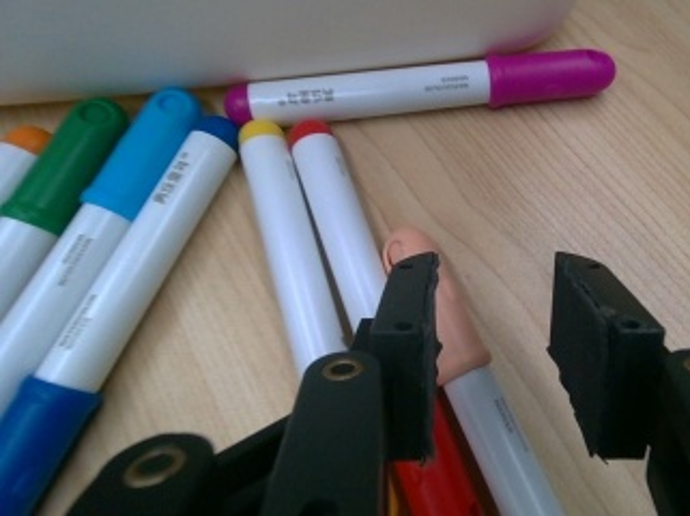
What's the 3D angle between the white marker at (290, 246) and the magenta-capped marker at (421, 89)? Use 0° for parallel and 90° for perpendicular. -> 79 degrees
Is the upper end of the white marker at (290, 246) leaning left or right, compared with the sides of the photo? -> left
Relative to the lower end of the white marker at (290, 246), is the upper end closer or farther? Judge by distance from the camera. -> farther
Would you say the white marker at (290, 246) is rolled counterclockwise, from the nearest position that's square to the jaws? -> yes
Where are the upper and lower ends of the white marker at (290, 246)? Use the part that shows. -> (256, 120) and (324, 366)
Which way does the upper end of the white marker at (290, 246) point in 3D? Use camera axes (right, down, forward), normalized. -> x=-0.27, y=-0.89, z=0.37
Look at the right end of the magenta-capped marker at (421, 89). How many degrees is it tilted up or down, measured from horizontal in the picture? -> 6 degrees up
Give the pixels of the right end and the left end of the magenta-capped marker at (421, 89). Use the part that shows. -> (613, 70) and (225, 110)
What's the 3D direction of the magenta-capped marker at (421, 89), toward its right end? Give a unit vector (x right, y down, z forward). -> x=0.98, y=-0.14, z=-0.13
